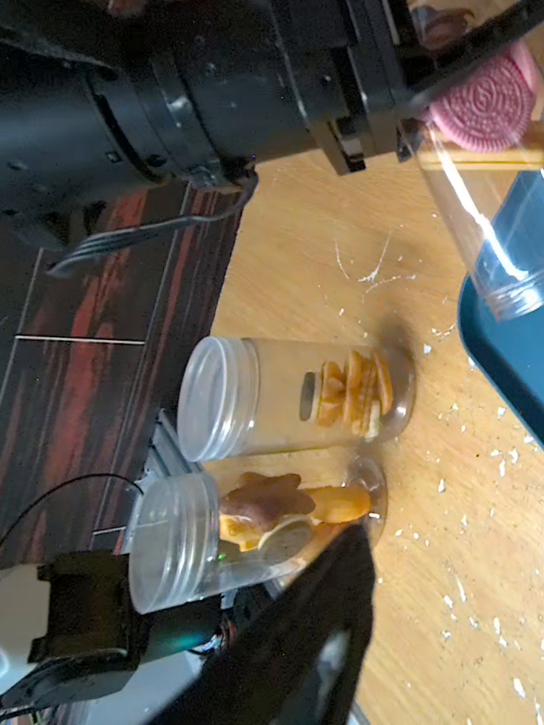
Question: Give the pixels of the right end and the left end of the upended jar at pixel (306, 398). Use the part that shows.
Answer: (414, 392) and (178, 404)

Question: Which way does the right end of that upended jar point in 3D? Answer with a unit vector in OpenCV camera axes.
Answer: (0.86, 0.05, 0.51)

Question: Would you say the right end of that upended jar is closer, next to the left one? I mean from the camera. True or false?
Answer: False.

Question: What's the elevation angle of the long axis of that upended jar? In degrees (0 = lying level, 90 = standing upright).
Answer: 82 degrees.

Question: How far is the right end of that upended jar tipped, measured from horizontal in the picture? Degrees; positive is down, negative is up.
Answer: -3

